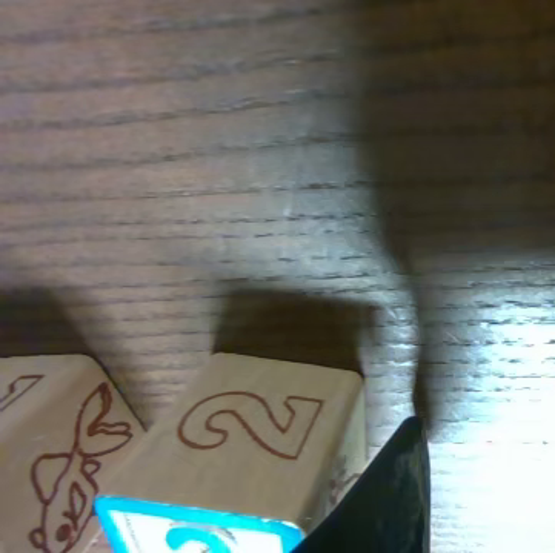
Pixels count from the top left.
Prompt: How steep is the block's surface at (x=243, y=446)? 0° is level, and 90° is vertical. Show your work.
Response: Normal (right, down, forward): (-0.11, -0.80, -0.59)
Up: (-0.40, 0.51, -0.76)
Result: 85°

